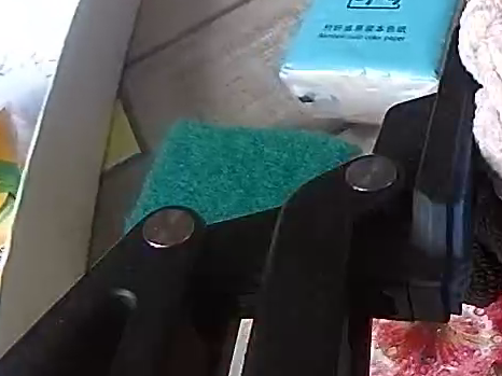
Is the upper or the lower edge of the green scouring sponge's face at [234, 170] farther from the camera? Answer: upper
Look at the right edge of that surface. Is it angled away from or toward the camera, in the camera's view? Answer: toward
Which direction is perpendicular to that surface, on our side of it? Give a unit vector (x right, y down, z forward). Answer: [-0.36, -0.51, -0.78]
